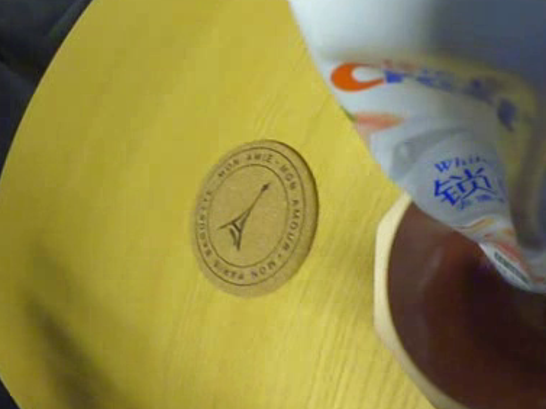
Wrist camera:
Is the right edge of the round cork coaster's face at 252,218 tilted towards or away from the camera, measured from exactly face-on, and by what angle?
towards the camera by 40 degrees
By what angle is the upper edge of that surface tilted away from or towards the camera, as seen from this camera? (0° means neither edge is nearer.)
away from the camera by 14 degrees
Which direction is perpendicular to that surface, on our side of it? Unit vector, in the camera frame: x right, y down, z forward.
[-0.60, -0.21, -0.77]
